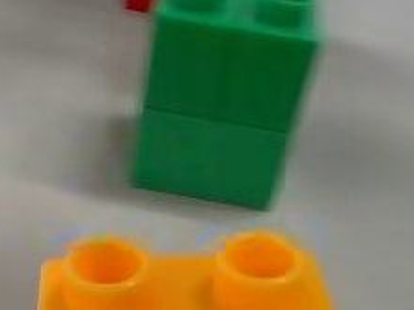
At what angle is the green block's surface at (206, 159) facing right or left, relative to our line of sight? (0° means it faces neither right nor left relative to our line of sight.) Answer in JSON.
{"direction": "left", "degrees": 3}
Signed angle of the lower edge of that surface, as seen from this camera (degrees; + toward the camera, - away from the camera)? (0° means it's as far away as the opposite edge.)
-30
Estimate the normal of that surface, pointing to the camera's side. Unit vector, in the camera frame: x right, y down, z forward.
(-0.05, 0.50, -0.86)
